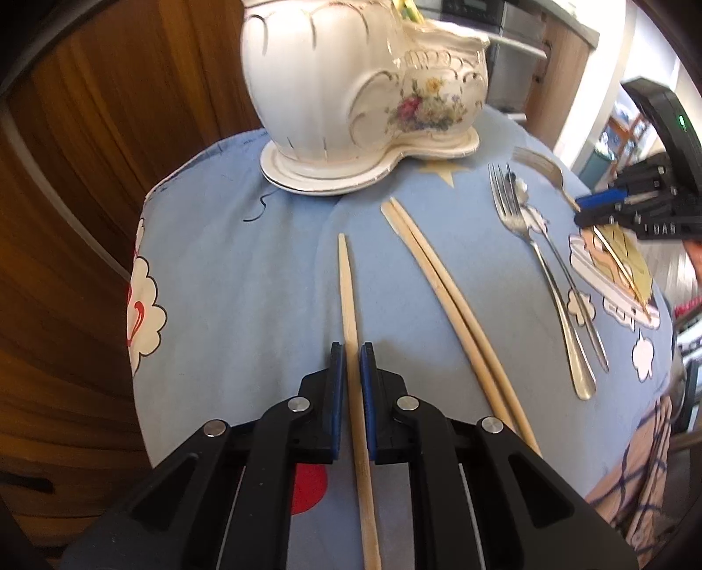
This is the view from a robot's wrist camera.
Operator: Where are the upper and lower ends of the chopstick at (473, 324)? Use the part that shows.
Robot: (391, 197) and (535, 457)
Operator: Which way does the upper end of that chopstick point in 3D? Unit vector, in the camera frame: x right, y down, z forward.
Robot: x=-0.37, y=-0.81, z=0.46
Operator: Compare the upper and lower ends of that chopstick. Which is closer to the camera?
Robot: lower
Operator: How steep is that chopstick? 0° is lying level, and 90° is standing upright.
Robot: 1 deg
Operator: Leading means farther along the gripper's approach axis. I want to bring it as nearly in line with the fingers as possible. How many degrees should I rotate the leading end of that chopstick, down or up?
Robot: turn it 45 deg down
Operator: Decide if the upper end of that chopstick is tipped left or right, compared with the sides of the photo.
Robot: left
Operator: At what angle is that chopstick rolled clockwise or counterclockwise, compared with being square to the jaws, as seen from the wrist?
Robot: 29 deg counterclockwise
